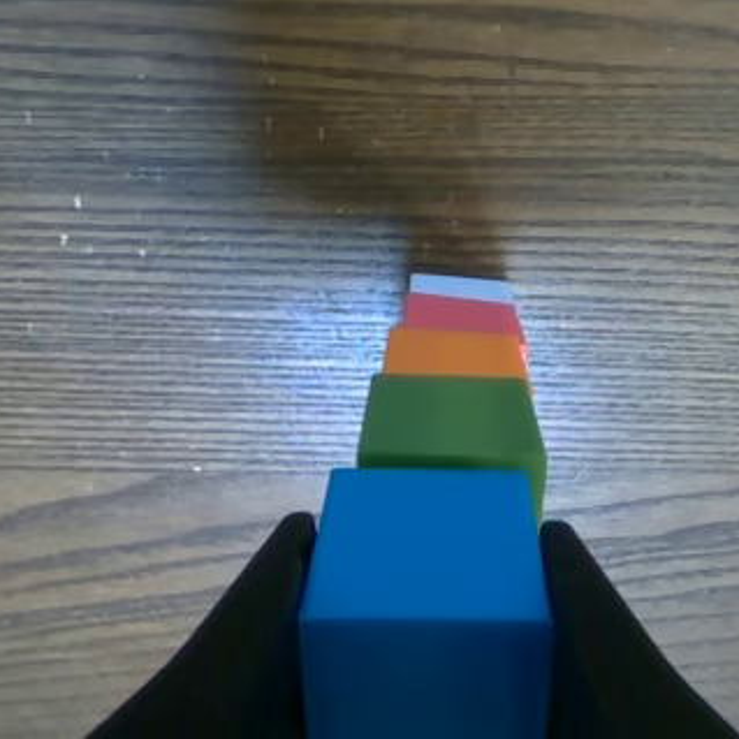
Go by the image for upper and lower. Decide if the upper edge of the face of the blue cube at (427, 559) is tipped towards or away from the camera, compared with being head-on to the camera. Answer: away from the camera
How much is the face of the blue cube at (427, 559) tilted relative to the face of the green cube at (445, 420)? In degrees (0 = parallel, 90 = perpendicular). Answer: 1 degree
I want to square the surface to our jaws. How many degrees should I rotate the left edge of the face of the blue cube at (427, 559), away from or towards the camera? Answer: 0 degrees
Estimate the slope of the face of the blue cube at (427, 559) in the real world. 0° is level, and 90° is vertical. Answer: 84 degrees
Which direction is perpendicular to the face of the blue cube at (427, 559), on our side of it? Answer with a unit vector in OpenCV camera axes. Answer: (-0.02, -0.88, -0.47)
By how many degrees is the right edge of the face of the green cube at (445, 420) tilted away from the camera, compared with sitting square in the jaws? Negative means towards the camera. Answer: -1
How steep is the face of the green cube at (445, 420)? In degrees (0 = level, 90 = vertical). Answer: 85 degrees
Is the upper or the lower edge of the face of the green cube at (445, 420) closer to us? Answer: the lower edge
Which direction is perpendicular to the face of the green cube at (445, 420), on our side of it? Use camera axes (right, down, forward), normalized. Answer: (-0.03, -0.89, -0.45)
